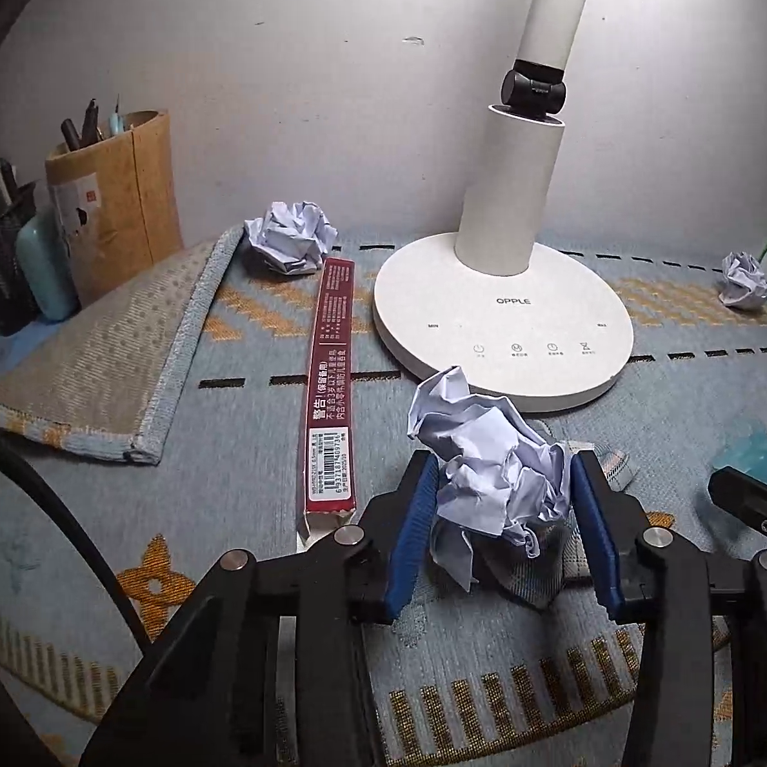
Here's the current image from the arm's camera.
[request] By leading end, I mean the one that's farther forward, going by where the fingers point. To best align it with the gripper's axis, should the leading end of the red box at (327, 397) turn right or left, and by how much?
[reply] turn it right by 17°
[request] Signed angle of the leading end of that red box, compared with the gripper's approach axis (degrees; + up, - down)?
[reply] 32
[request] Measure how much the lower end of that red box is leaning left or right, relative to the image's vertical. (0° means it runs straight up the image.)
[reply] left by 1°
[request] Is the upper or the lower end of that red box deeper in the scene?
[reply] upper
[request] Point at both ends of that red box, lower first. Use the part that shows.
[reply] (331, 537) and (338, 258)
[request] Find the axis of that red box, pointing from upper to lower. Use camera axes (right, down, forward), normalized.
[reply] (0.06, 0.75, -0.65)
